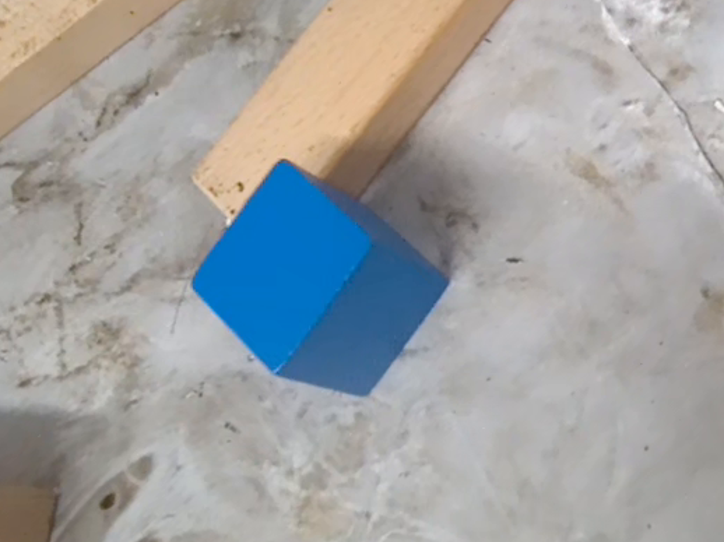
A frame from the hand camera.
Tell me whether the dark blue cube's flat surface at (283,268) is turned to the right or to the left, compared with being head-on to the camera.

Left.

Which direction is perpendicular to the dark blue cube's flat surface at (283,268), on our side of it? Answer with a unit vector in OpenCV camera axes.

x=-0.51, y=-0.23, z=-0.83

